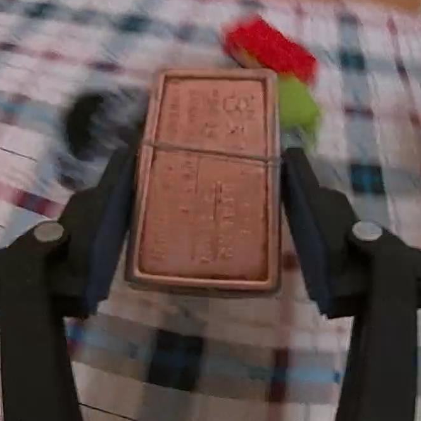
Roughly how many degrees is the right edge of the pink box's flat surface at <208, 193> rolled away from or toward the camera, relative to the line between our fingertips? 0°
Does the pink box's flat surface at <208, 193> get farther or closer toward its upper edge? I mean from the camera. farther
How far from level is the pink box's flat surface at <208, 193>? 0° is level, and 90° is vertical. 12°
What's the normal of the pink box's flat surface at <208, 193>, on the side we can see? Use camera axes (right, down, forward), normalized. x=0.02, y=-0.29, z=-0.96
